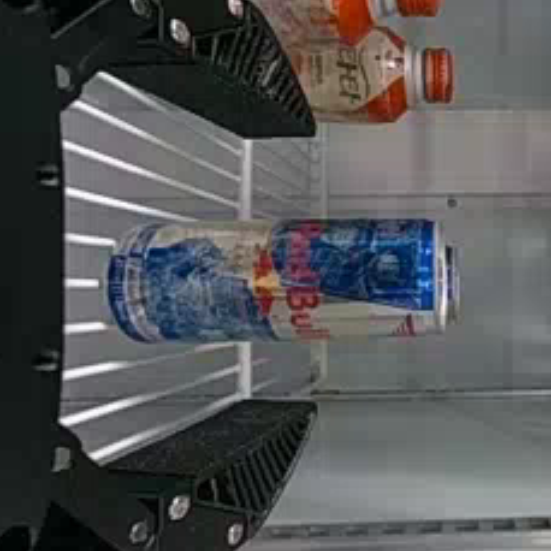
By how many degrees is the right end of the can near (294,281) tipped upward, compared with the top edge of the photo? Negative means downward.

0

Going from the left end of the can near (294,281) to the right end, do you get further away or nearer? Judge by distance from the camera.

Nearer

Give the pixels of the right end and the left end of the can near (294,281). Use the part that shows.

(446,281) and (107,281)

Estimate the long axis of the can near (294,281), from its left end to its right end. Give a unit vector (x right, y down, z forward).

x=0.93, y=0.00, z=-0.37

